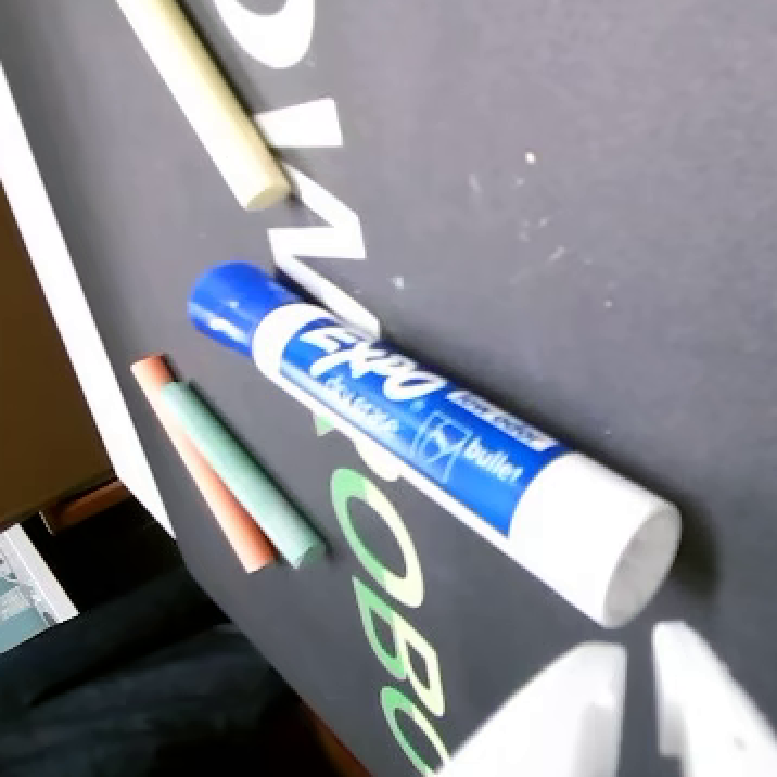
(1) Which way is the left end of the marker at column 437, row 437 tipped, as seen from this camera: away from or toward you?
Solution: away
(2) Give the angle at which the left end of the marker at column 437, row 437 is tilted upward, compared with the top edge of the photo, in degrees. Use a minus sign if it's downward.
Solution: 33
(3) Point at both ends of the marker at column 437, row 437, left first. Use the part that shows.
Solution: column 198, row 281 and column 660, row 584
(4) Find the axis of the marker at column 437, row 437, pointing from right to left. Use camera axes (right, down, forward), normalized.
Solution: x=-0.58, y=-0.39, z=0.71
